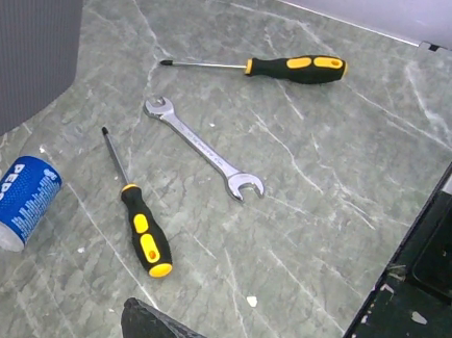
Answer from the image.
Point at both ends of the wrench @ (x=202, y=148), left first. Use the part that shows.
(x=148, y=98) and (x=258, y=200)
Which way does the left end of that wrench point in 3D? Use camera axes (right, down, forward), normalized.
(-0.66, -0.66, 0.36)
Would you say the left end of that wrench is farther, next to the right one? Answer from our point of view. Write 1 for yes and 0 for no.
1
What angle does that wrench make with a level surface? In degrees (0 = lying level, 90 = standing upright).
0 degrees.
